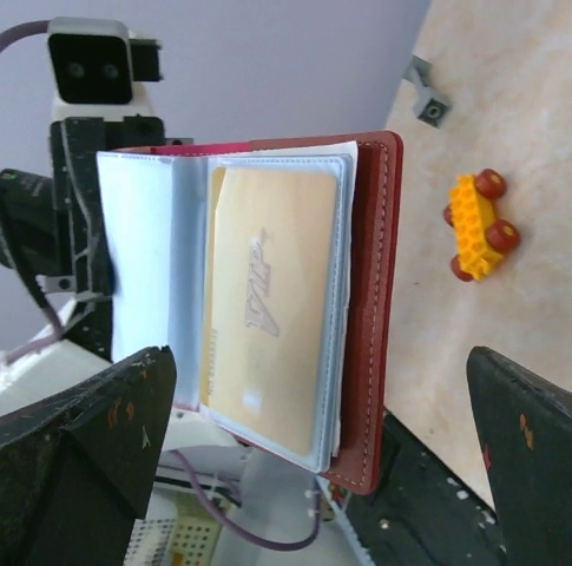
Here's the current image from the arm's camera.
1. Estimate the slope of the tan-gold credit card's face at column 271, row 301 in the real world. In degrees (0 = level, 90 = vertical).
34 degrees
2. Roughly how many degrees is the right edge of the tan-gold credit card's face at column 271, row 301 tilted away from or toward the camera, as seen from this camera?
Toward the camera by 47 degrees
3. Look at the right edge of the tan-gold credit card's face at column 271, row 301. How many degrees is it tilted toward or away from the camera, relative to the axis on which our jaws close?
Toward the camera by 41 degrees
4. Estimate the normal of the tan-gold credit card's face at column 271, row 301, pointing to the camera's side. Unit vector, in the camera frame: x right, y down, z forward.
[-0.71, 0.07, -0.70]
